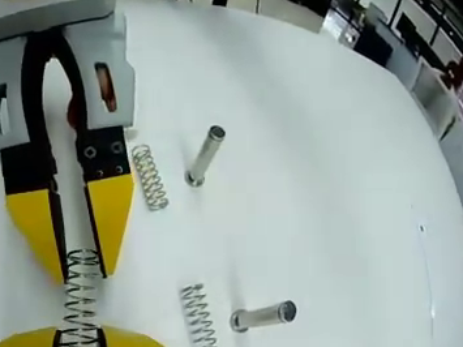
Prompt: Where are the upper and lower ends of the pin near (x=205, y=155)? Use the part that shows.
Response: (x=220, y=126) and (x=190, y=184)

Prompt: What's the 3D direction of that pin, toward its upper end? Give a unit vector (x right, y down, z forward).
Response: [0.40, -0.52, -0.75]

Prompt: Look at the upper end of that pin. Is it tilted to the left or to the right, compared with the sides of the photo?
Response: to the right

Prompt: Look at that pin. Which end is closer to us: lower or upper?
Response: the upper end

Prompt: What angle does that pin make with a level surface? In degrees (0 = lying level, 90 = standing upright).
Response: 87°

